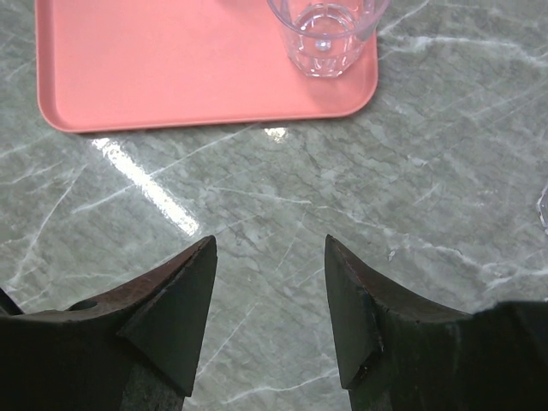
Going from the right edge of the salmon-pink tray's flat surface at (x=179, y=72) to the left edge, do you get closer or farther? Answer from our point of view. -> farther
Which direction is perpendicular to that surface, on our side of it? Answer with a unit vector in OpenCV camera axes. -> [-0.11, -0.01, -0.99]
